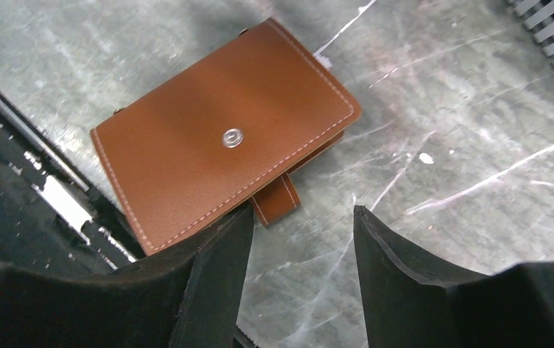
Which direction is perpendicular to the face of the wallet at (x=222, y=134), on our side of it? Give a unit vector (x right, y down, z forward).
[-0.19, -0.30, -0.93]
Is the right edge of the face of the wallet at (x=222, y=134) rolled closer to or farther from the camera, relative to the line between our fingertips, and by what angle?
4 degrees closer
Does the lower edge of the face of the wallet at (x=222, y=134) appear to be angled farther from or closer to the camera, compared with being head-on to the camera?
closer
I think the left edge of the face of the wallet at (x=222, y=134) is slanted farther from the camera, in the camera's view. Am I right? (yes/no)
yes
